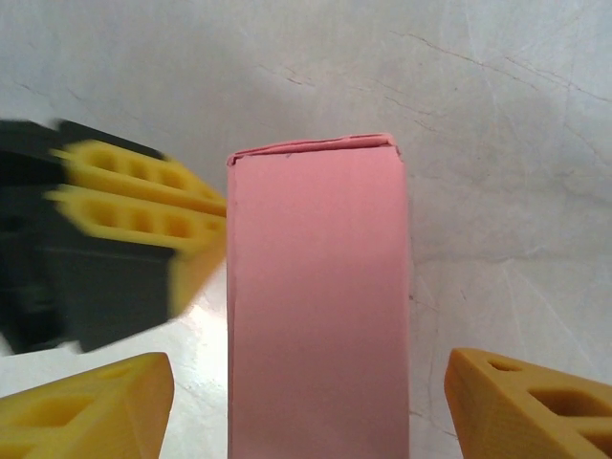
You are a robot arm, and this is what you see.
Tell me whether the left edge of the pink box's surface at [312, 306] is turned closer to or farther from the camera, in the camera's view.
Farther
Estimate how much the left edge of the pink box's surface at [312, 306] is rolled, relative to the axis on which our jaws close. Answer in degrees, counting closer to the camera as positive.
-11
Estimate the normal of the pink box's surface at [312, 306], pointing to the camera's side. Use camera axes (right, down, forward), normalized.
x=-0.20, y=-0.08, z=-0.98
